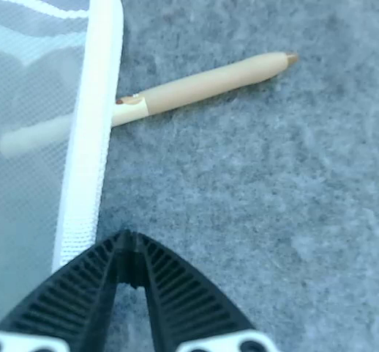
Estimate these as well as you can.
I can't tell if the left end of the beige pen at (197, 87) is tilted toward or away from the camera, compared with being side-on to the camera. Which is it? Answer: Toward
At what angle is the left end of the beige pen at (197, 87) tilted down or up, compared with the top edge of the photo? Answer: 18 deg down
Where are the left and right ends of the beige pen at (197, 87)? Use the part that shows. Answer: (108, 115) and (297, 56)
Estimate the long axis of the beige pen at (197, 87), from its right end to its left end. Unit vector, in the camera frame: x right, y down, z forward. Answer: x=-0.95, y=0.30, z=-0.12
